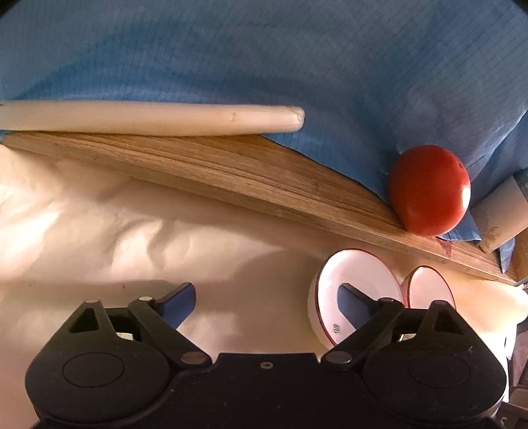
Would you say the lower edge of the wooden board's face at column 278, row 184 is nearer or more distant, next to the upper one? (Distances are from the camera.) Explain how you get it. Normal (right, down, forward): x=0.33, y=-0.51, z=-0.80
Result: nearer
